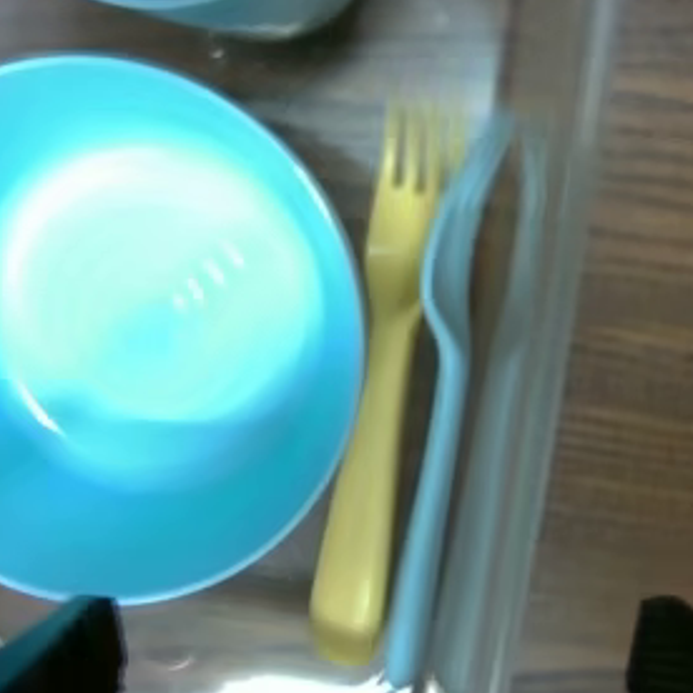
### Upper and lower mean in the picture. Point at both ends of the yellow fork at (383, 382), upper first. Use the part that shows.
(418, 107) and (348, 664)

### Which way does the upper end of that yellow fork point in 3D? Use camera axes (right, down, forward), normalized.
x=0.12, y=-0.99, z=-0.11

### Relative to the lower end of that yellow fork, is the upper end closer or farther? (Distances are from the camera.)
Closer

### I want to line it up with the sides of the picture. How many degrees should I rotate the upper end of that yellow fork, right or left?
Turn it left by 7 degrees

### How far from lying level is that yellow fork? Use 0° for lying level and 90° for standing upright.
3 degrees

